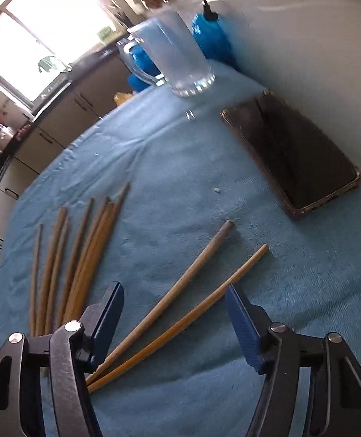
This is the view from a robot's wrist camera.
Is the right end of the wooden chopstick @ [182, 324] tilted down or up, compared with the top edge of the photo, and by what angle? up by 39 deg
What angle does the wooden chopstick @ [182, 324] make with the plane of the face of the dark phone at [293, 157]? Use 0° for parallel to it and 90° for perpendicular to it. 3 deg
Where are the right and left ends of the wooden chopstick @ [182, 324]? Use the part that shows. [266, 244] and [88, 390]
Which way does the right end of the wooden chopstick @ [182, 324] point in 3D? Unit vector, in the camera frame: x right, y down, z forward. x=0.71, y=-0.70, z=0.01
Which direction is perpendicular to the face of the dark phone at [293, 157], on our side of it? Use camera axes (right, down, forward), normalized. x=-0.48, y=-0.41, z=-0.77
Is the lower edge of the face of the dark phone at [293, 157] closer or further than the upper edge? closer
